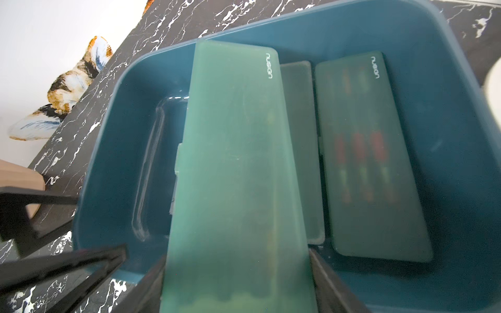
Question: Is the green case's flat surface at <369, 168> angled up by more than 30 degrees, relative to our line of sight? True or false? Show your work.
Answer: Normal (right, down, forward): (-0.33, -0.32, -0.89)
Result: false

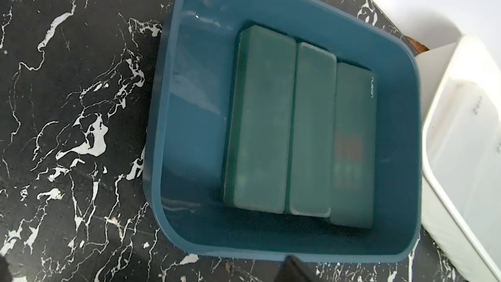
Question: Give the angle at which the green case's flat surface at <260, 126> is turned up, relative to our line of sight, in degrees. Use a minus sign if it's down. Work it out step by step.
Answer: Normal (right, down, forward): (0.58, -0.02, -0.82)
Result: 5

